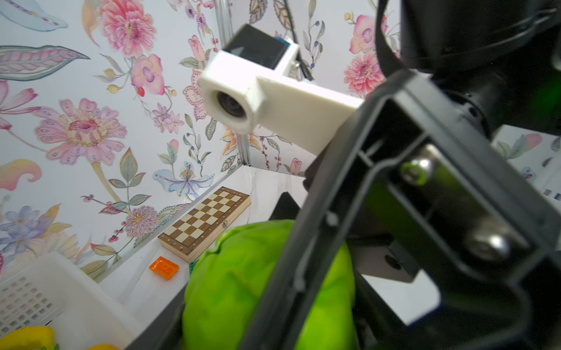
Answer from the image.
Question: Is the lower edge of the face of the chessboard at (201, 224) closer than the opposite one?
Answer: yep

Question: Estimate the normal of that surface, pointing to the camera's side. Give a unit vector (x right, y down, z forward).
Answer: (-0.06, -0.86, -0.51)

